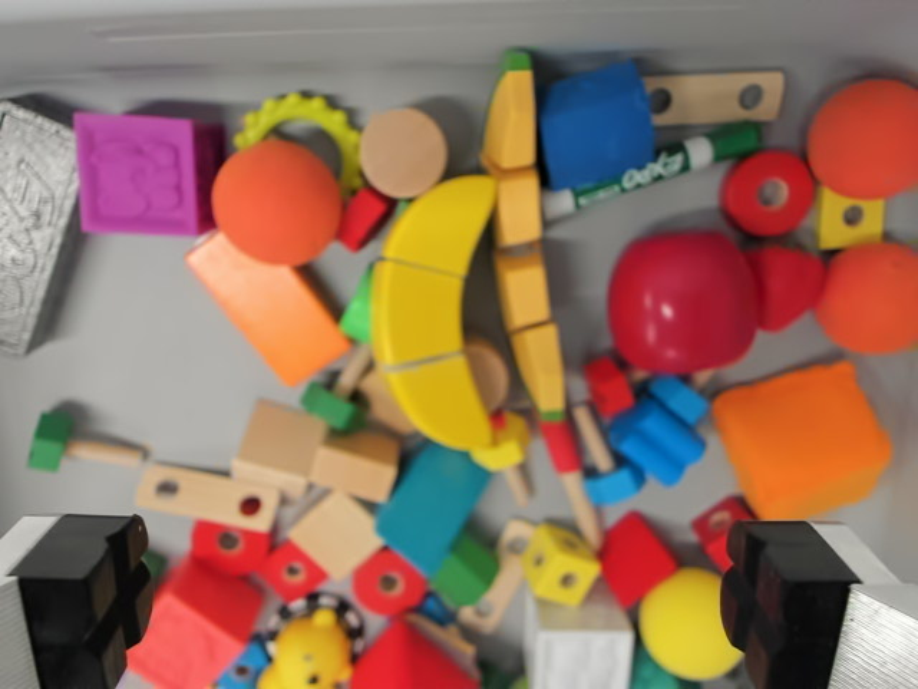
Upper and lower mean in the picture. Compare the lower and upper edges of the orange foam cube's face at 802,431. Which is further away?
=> upper
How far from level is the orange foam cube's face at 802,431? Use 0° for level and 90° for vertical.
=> 41 deg
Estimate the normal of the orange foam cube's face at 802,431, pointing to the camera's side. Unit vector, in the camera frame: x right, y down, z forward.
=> [-0.03, -0.44, -0.90]
